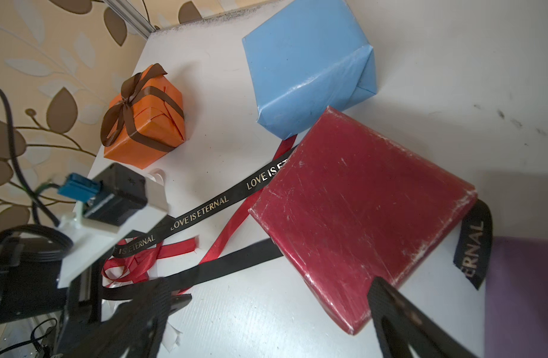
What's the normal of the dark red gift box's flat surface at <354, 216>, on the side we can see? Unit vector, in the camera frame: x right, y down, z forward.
[-0.40, -0.27, -0.88]
